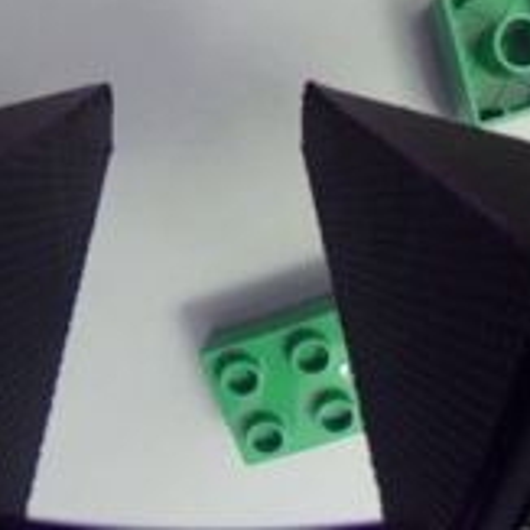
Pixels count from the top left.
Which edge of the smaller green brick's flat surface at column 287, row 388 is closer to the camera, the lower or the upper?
Upper

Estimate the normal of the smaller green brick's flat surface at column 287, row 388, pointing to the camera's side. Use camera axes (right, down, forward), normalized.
(-0.06, 0.16, -0.98)

